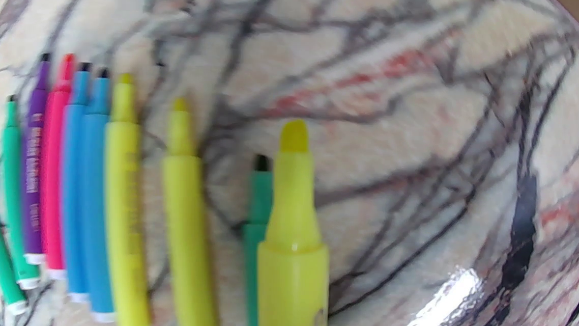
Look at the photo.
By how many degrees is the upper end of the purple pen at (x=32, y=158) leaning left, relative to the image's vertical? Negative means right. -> -3
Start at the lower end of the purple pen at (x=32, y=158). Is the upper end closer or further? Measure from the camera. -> further
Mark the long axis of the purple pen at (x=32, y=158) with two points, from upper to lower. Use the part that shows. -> (x=47, y=53) and (x=34, y=264)
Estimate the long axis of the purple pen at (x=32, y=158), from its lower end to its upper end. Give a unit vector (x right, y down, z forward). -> (-0.07, -0.98, 0.16)
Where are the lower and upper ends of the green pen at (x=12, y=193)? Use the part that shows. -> (x=24, y=289) and (x=16, y=95)
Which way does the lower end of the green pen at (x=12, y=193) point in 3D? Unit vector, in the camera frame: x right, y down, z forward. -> (0.23, 0.95, -0.22)
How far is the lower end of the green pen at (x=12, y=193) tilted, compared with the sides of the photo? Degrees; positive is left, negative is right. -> -2
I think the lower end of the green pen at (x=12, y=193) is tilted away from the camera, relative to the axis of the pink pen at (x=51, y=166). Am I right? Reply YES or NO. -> NO
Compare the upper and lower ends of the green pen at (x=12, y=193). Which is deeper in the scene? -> upper
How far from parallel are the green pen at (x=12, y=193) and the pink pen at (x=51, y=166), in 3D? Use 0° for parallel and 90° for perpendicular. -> 11 deg
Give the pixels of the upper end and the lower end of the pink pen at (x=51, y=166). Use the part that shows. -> (x=66, y=53) and (x=55, y=279)
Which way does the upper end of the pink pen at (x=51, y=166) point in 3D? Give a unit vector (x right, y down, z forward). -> (-0.05, -0.99, 0.15)
